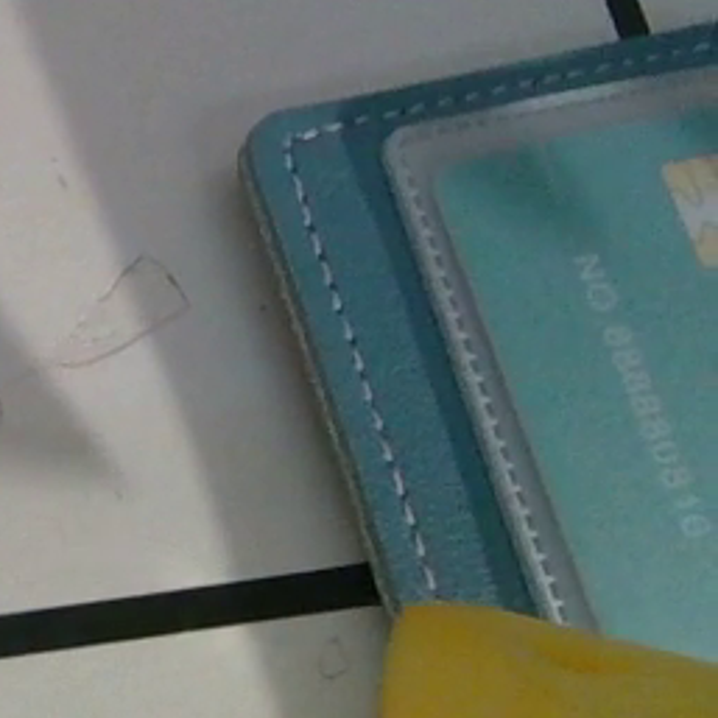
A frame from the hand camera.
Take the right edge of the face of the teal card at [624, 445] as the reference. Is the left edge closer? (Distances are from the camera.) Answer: Yes.
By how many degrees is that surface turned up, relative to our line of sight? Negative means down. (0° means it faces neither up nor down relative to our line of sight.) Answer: 9
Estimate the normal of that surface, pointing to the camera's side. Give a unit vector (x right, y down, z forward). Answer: (0.43, -0.18, -0.89)
